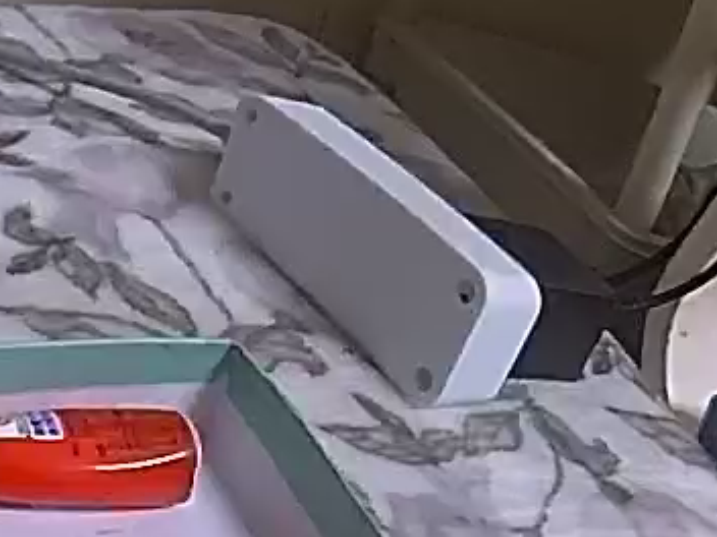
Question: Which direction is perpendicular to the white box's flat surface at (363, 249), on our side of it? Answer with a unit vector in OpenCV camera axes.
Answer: x=-0.68, y=-0.03, z=-0.74

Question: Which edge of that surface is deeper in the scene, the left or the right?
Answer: Left

